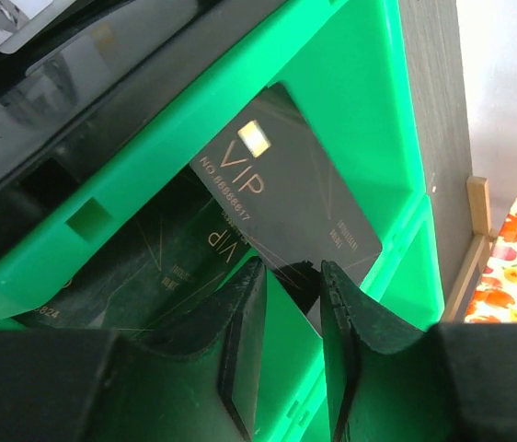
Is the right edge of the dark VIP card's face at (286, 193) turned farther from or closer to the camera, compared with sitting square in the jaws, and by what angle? 40° farther
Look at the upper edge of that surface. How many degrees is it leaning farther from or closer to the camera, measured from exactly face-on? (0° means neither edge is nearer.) 6° closer
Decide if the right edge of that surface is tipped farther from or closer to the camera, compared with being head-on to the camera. Farther
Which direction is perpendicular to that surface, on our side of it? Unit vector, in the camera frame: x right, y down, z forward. x=0.57, y=0.13, z=-0.81
